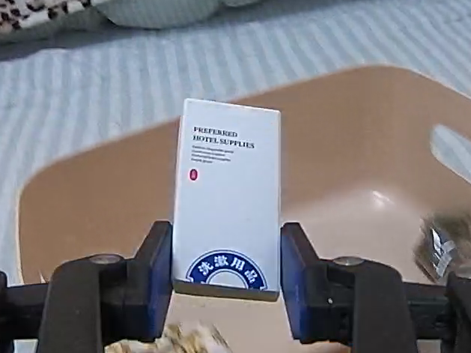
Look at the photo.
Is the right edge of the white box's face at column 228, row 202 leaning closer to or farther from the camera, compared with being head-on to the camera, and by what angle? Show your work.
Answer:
Normal (right, down, forward): x=0.15, y=-0.43, z=-0.89
Result: 9 degrees farther from the camera
